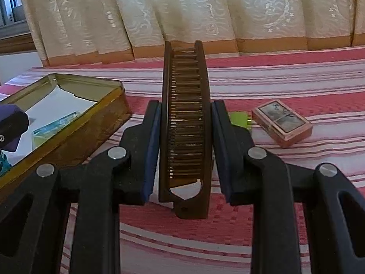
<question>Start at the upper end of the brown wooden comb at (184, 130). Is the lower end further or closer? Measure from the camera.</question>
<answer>Closer.</answer>
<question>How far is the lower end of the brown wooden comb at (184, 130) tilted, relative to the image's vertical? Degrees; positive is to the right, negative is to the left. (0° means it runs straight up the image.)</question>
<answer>-2</answer>
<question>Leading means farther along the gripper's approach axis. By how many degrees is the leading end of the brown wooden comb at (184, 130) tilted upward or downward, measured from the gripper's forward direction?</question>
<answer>33° up.</answer>
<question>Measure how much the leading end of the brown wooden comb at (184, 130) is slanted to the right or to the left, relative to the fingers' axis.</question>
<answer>2° right.</answer>
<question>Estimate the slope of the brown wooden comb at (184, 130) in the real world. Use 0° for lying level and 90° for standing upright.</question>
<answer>30°.</answer>
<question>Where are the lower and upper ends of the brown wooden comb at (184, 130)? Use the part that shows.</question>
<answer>(182, 218) and (187, 40)</answer>
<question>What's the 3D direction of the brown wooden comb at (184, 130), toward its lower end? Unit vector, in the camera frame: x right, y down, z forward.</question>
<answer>x=-0.03, y=0.94, z=-0.35</answer>
